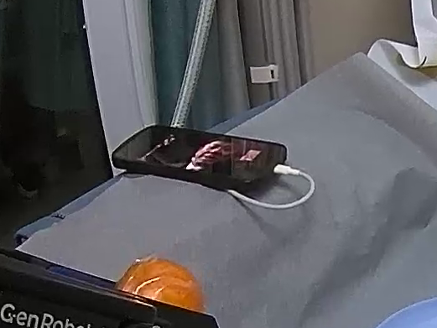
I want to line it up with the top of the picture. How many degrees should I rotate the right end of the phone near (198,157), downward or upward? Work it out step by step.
Ends: right (283,172); left (114,143)
Result: Turn it 10 degrees upward
